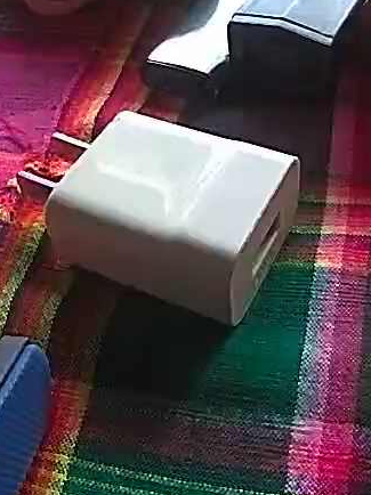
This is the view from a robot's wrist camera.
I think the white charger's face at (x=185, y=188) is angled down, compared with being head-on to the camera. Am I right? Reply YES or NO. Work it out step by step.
Normal (right, down, forward): [-0.10, -0.63, -0.77]
Result: NO
